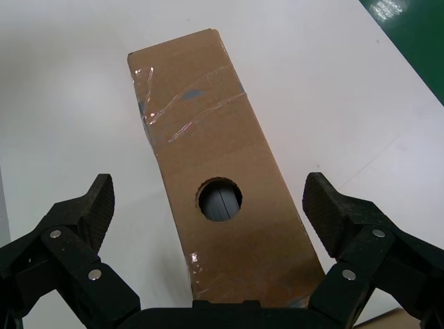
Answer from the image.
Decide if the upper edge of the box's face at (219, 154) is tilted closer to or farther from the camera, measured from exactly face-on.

Farther.

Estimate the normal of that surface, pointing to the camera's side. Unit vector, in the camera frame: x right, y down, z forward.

[0.03, -0.32, -0.95]

